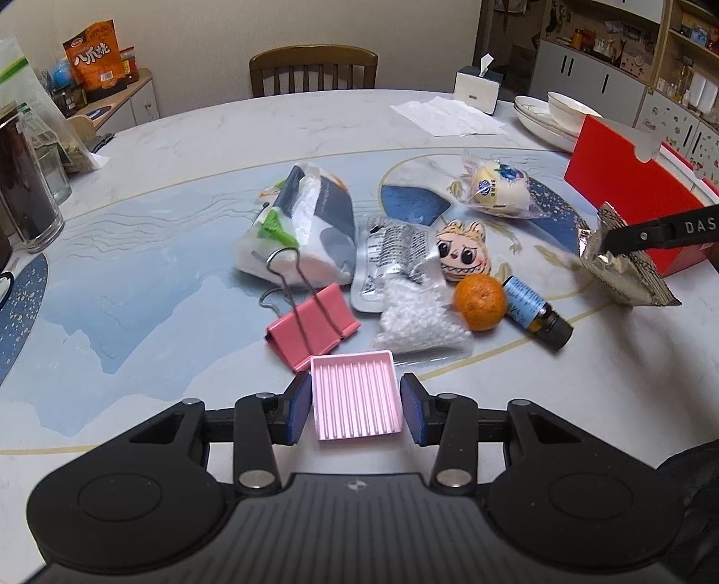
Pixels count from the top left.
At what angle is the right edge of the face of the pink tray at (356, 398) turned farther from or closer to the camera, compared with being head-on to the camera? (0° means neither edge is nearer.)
0 degrees

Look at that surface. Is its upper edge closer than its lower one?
nope

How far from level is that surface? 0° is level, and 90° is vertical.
9 degrees

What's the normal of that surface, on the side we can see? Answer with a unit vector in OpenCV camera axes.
x=0.00, y=-0.53, z=-0.85

